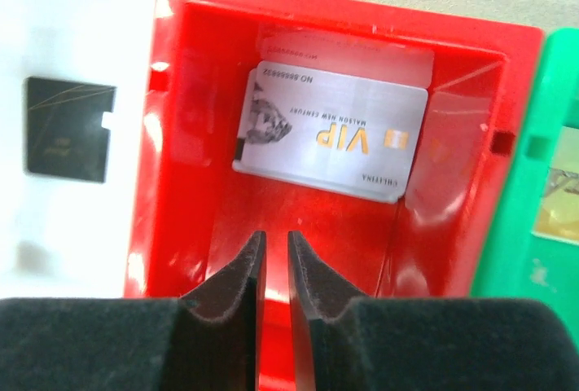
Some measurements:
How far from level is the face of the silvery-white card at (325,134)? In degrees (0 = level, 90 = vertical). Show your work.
Normal (right, down, forward): (-0.06, 0.14, -0.99)
Up: (-0.09, 0.15, -0.99)
Result: 2°

